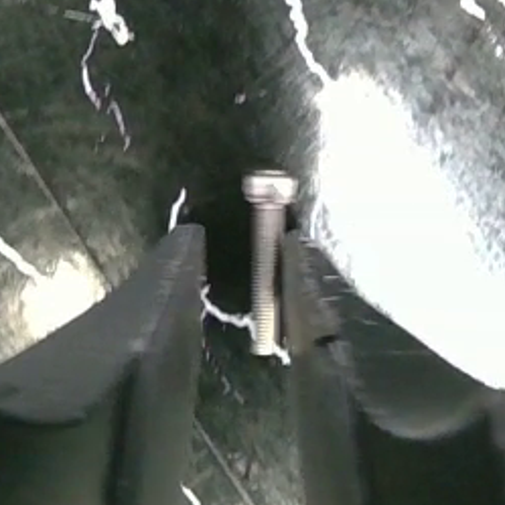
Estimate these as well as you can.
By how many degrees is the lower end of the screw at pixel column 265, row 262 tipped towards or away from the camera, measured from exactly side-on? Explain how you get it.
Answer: Ends: lower column 261, row 356; upper column 270, row 170
Axis, upper to lower (right, down, forward): [-0.04, 0.95, 0.31]
Result: 19° away from the camera
